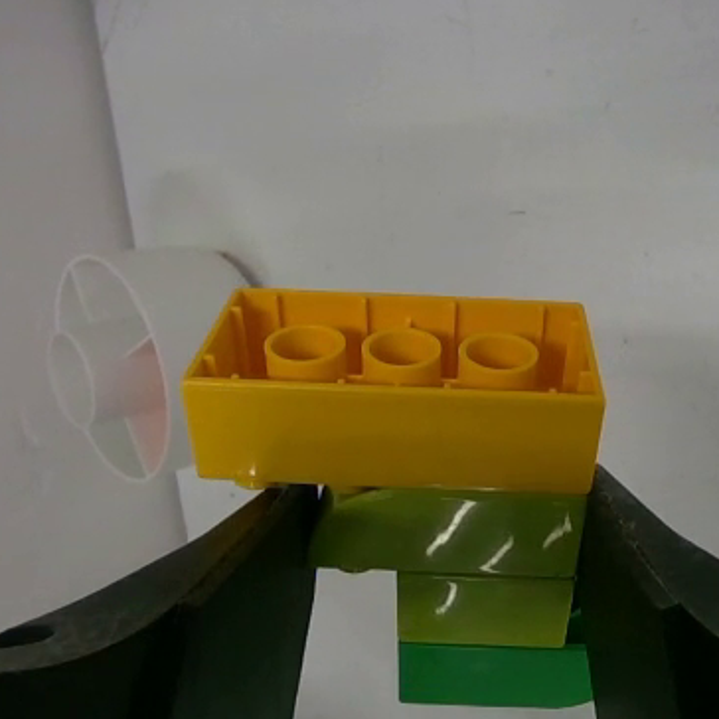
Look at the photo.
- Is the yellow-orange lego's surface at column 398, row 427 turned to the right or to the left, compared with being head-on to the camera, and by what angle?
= 6° to the left.
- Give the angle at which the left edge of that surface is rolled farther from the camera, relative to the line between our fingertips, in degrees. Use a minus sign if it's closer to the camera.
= 0
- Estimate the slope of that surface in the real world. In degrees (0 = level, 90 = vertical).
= 43°.
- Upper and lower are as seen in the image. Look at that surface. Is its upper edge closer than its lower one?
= Yes.
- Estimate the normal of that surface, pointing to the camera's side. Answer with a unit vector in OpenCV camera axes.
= x=-0.12, y=0.50, z=-0.86
